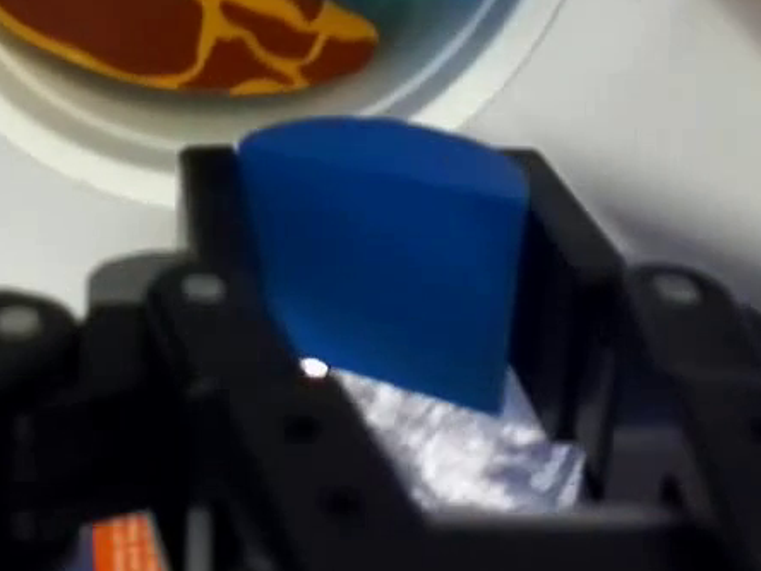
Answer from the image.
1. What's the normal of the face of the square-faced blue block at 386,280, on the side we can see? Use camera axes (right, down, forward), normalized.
[-0.10, 0.27, -0.96]
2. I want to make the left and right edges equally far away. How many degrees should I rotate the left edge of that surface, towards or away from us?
turn it 6 deg towards us
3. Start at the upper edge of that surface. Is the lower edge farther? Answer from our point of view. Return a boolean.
true
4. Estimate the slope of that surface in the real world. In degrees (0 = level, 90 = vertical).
10 deg
